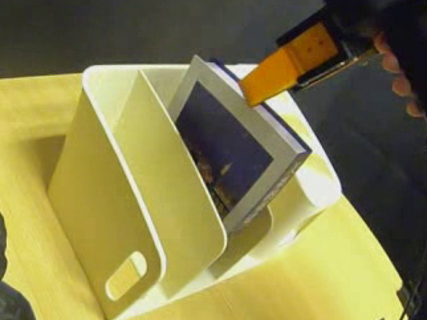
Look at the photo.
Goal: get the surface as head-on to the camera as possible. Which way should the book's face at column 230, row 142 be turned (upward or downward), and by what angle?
Turn it 7 deg upward.

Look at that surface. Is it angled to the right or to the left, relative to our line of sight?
To the left.

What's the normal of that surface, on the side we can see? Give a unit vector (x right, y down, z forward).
(-0.67, 0.12, -0.73)

